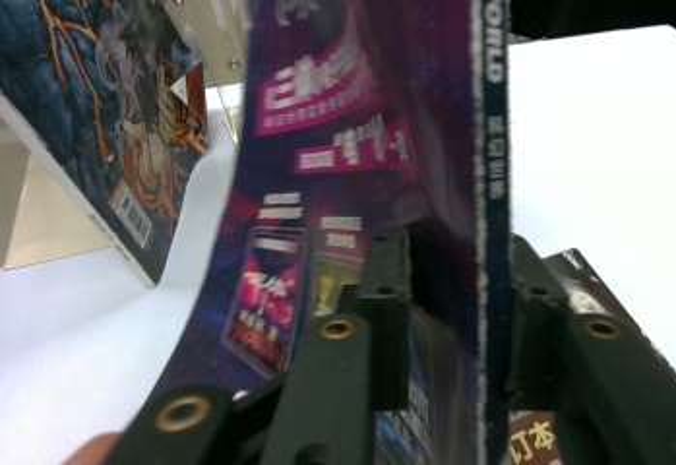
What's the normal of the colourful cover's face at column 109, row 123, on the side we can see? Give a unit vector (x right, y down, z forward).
(0.99, -0.10, -0.05)

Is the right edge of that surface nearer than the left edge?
no

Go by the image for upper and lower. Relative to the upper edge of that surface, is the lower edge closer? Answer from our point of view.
yes

